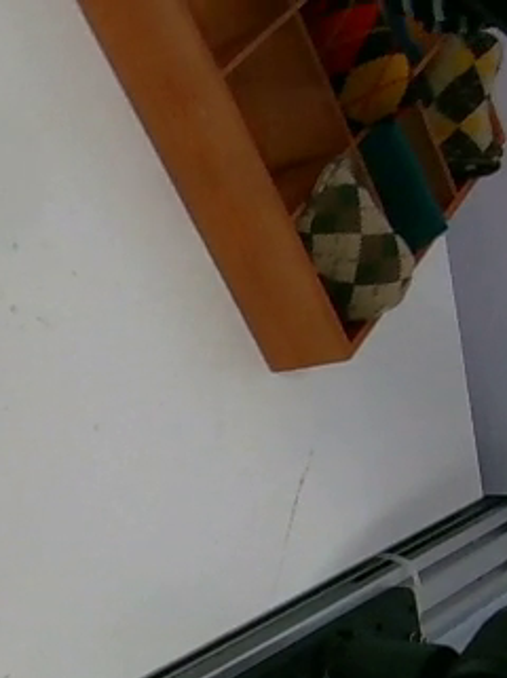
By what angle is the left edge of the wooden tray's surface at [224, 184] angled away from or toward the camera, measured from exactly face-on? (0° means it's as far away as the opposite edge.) 25 deg away
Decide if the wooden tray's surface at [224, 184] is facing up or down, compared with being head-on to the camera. down
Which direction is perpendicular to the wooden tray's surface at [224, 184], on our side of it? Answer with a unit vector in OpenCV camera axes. [-0.37, 0.54, -0.75]
